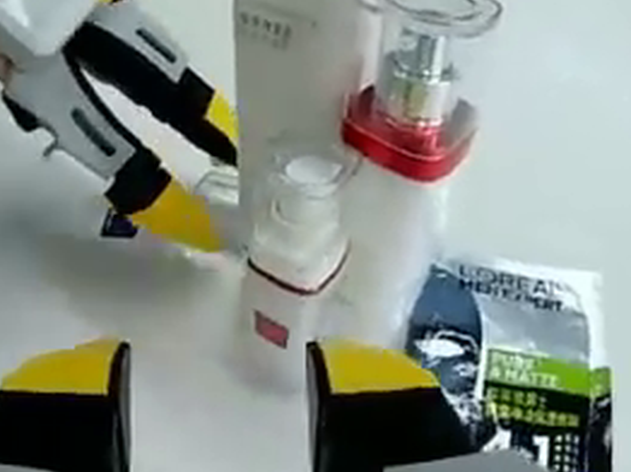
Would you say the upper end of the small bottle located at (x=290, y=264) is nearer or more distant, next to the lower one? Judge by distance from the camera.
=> Nearer.
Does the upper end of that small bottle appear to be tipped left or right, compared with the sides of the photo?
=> Right.
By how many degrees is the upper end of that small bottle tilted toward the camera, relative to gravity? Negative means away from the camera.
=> -6
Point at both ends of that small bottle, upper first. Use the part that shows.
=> (x=310, y=143) and (x=266, y=385)
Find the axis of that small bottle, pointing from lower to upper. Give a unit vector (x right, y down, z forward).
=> x=0.15, y=-0.75, z=-0.64
